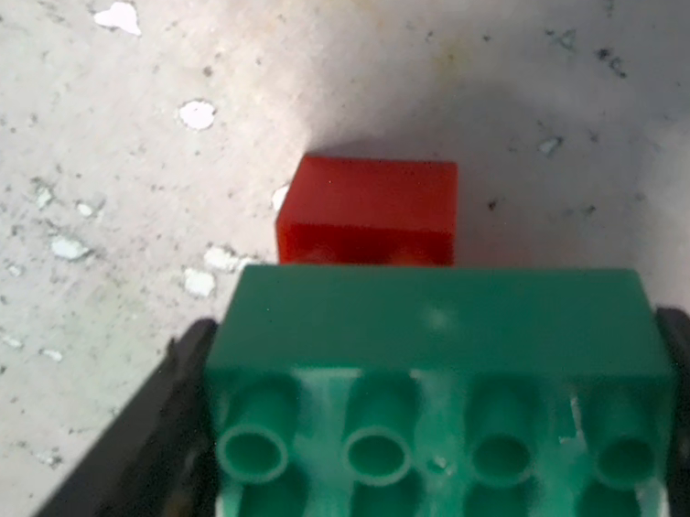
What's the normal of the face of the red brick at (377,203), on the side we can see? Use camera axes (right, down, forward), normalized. x=0.00, y=-0.79, z=-0.62
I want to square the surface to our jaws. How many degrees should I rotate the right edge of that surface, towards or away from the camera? Turn it 3° towards the camera
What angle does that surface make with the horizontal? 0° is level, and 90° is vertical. 87°
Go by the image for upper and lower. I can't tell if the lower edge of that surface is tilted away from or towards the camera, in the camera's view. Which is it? Towards
